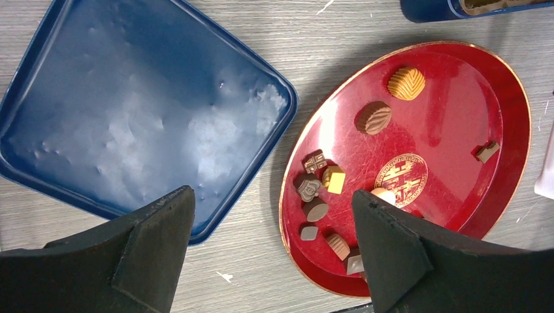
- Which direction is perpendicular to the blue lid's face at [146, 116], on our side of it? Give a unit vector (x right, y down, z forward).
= [0.24, 0.36, -0.90]
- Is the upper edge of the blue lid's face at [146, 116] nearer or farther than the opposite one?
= nearer
